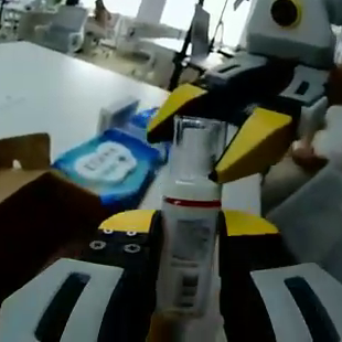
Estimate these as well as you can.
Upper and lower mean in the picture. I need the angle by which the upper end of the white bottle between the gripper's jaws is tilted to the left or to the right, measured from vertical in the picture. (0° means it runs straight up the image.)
4 degrees right.
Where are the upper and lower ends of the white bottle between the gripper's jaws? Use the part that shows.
(195, 118) and (181, 316)
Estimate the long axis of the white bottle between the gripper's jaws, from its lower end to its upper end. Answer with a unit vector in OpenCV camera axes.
[0.08, -1.00, 0.04]
